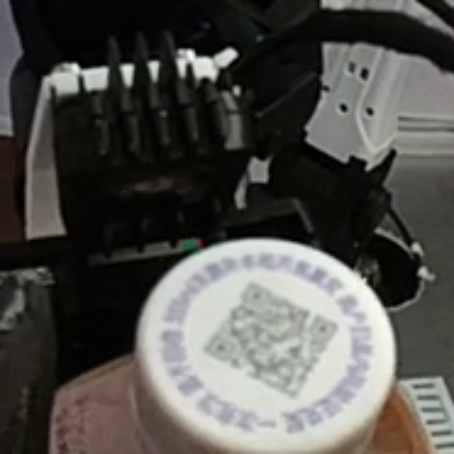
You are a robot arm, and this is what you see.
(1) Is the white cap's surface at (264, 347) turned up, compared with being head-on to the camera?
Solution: yep
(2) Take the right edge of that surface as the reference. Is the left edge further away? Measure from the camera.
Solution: nope
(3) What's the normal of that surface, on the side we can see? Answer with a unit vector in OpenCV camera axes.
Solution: x=0.12, y=-0.54, z=-0.83
